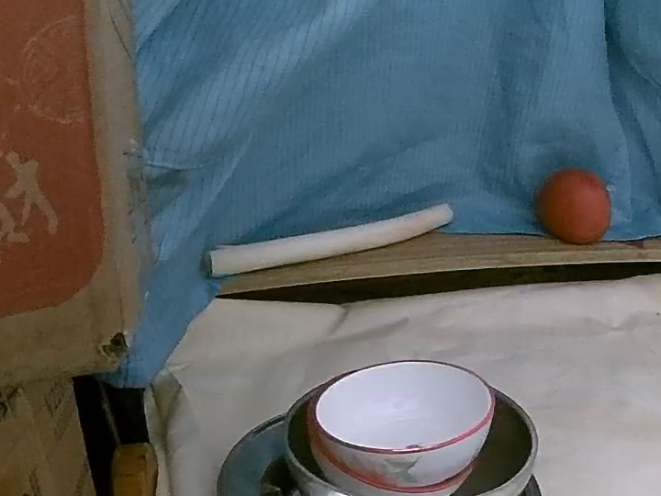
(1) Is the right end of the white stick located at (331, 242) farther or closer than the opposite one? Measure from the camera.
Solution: farther
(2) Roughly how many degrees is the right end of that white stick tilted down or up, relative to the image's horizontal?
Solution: up by 11°
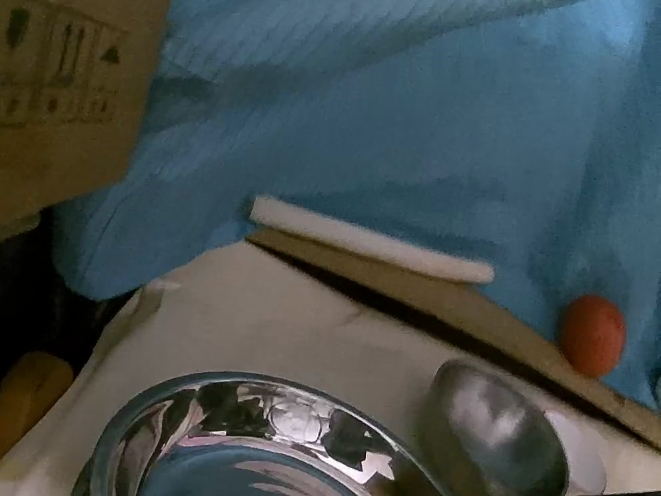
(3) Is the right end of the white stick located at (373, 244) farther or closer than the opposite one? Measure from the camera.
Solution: farther
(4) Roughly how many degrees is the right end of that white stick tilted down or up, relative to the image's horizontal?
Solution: down by 17°
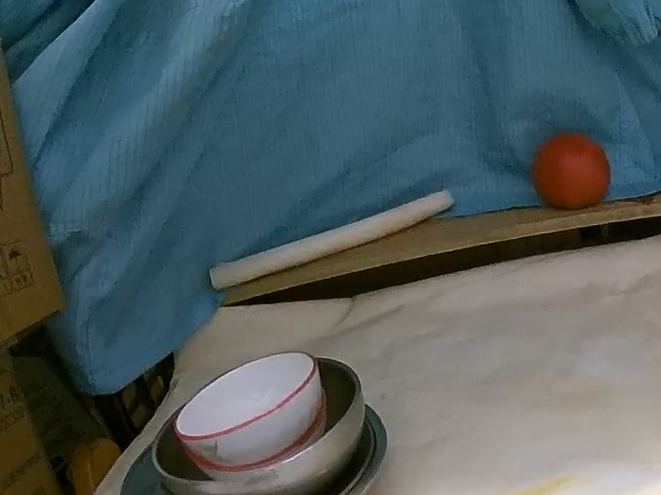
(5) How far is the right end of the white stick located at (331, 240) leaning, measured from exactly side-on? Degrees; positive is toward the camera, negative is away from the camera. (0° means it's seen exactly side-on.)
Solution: -7
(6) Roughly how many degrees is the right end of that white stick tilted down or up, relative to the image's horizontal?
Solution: up by 19°
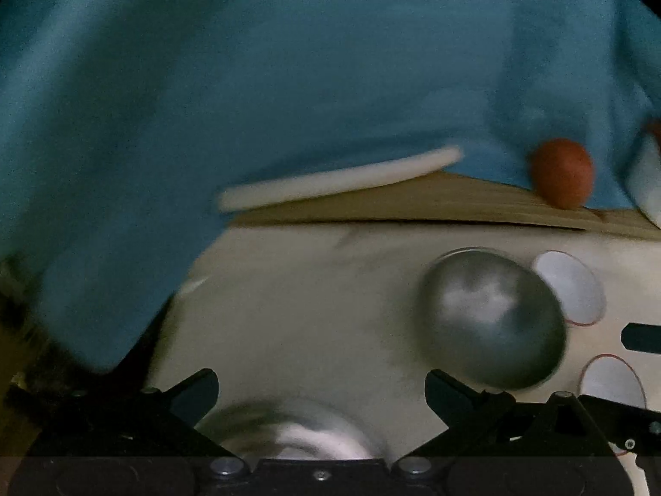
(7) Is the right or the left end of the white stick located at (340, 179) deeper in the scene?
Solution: the right end
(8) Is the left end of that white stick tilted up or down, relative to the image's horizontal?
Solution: down
